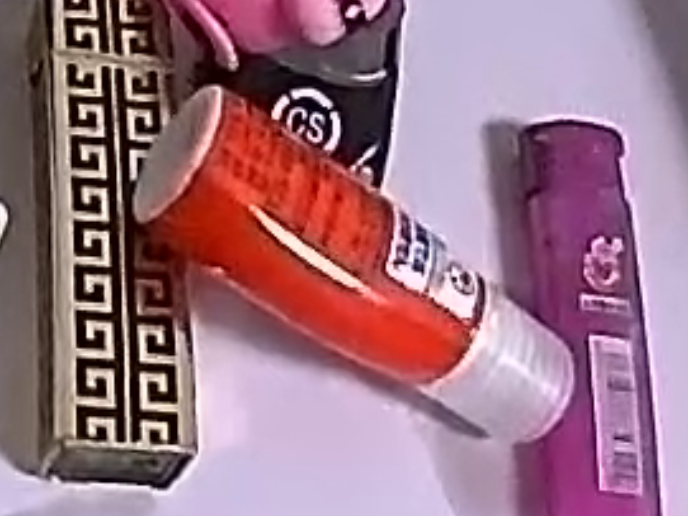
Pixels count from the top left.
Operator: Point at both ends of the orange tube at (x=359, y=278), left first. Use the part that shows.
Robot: (x=152, y=146) and (x=562, y=415)
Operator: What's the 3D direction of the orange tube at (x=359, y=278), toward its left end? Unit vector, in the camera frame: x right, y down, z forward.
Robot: (-0.76, -0.48, -0.43)
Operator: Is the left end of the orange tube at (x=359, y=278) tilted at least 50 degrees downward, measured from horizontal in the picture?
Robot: No.
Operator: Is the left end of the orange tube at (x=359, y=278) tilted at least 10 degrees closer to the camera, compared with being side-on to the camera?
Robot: Yes.
